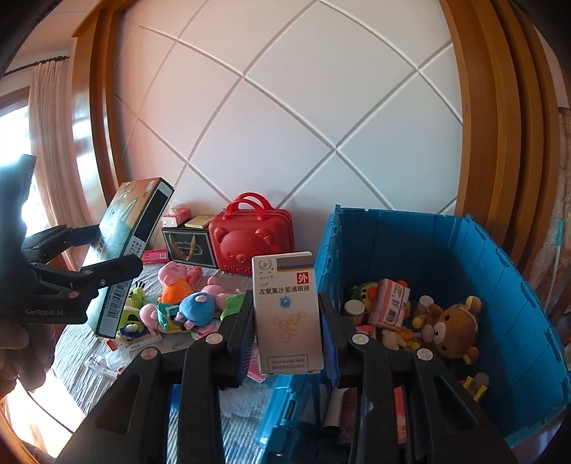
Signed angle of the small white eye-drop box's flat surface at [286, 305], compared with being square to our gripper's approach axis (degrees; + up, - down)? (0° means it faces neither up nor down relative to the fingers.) 33
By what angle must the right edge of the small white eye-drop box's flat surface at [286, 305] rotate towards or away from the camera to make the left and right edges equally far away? turn it 3 degrees away from the camera
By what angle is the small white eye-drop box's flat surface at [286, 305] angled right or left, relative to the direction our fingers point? 4 degrees left
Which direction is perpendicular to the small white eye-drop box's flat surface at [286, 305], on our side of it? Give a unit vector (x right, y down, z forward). x=-0.06, y=-0.36, z=-0.93
